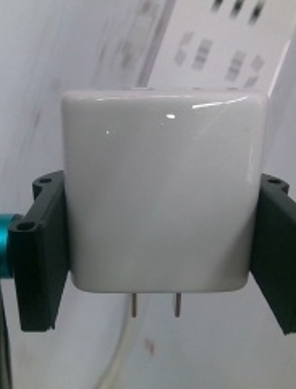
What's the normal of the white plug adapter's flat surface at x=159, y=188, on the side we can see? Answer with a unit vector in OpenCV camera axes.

x=0.04, y=0.27, z=-0.96

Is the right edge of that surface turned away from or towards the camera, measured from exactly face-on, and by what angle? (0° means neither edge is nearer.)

Away by 4 degrees.

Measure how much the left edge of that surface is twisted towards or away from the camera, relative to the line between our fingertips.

Away by 1 degree.

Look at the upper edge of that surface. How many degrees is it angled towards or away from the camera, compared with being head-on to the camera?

Towards by 14 degrees.

